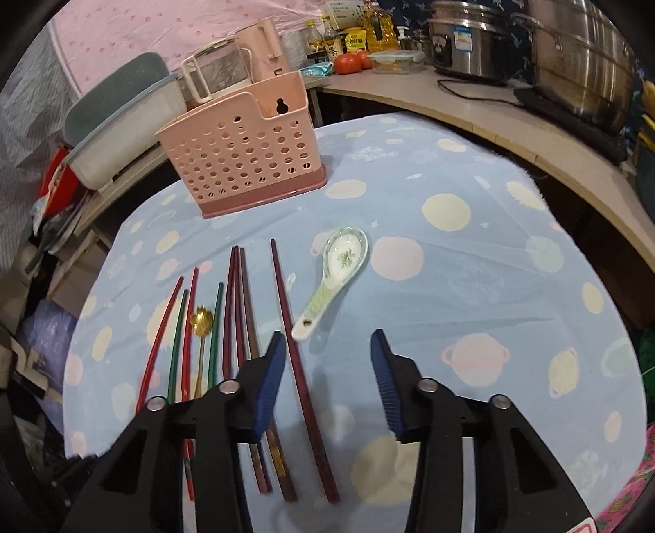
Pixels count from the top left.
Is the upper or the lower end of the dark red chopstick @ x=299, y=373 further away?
upper
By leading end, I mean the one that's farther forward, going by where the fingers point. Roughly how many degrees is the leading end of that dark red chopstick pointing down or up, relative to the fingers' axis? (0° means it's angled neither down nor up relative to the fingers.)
up by 35°
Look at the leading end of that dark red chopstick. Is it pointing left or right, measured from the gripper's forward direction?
left
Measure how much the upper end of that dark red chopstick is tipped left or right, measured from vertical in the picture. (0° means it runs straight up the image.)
left by 13°
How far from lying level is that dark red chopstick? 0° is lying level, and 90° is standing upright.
0°
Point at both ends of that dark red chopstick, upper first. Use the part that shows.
x=272, y=238 and x=335, y=503
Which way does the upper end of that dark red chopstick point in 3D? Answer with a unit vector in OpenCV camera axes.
(-0.26, -0.72, 0.64)
